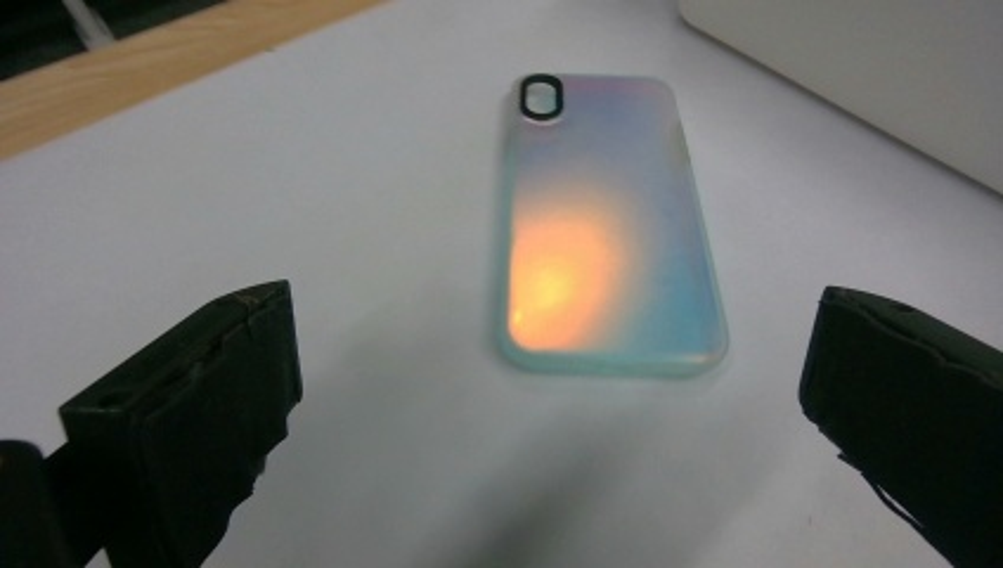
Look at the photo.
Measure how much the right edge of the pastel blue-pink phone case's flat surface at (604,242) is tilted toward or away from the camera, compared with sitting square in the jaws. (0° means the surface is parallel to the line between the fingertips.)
away by 1°
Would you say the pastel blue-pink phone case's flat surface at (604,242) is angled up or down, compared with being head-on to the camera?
up
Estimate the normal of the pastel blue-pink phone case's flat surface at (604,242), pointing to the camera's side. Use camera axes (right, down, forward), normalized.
[0.02, -0.55, -0.84]
